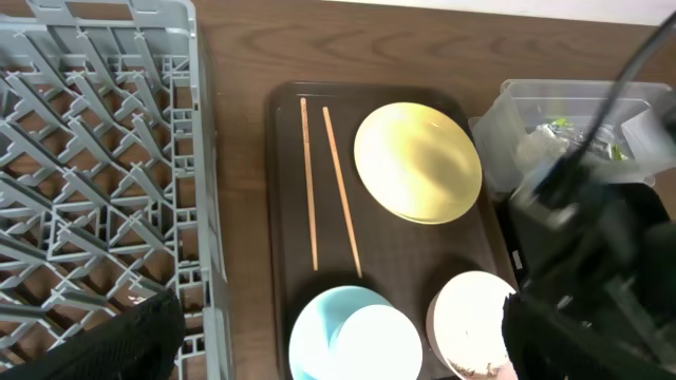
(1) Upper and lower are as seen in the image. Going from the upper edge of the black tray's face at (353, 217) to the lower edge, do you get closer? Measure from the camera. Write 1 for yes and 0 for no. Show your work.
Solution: Normal (right, down, forward): (0.20, -0.38, -0.90)
Result: 1
